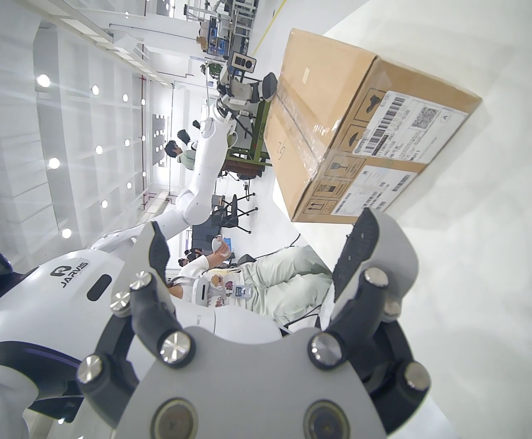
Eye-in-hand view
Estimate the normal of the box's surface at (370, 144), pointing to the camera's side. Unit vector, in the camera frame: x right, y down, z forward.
[0.12, 0.76, -0.64]
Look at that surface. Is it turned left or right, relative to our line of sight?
right
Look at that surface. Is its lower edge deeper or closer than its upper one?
deeper
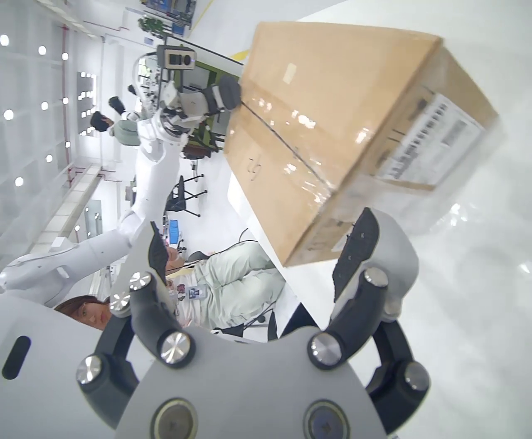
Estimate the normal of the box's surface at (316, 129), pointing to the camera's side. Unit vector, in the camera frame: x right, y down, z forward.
[-0.85, 0.01, -0.53]
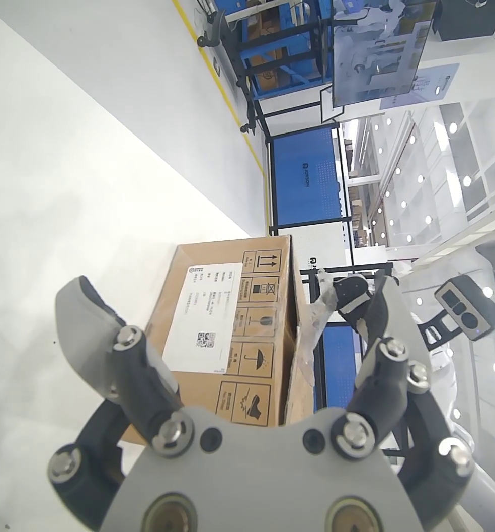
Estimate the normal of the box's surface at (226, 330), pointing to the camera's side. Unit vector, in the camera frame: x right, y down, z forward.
[-0.32, -0.44, -0.84]
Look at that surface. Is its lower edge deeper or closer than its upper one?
closer
